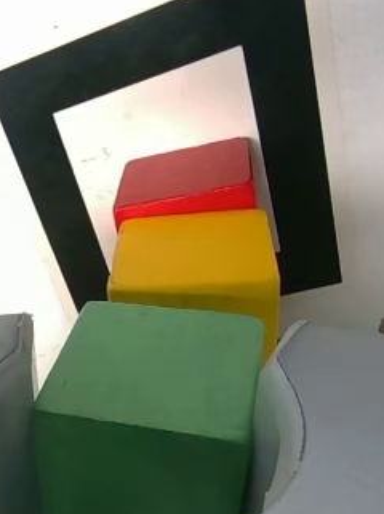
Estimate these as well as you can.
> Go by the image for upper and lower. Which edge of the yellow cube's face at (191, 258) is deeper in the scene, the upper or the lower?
Upper
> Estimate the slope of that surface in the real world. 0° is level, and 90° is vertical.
88 degrees
